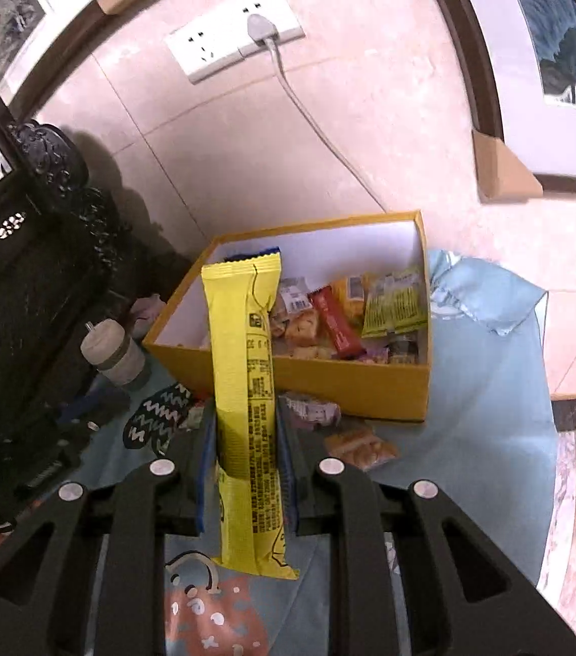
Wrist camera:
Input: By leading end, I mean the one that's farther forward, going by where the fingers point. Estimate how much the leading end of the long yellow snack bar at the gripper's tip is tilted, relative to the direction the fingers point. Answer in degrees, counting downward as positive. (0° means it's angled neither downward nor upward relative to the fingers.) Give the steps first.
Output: Ends: upper [237, 254]; lower [256, 582]
Axis, lower to upper (right, down, forward): (-0.08, -0.98, 0.17)
Fingers: (-0.12, -0.25, 0.96)
Result: -65
